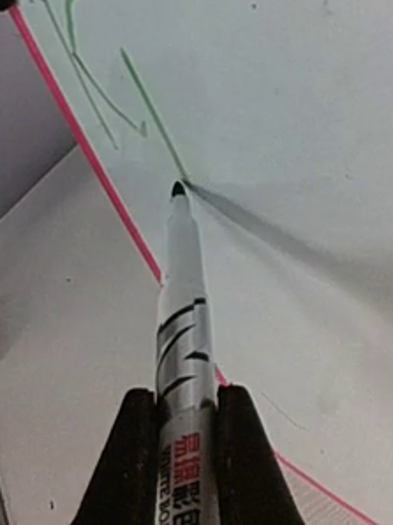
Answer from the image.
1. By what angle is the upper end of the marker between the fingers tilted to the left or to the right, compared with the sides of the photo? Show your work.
Ends: upper column 183, row 182; lower column 187, row 524
Result: 1° left
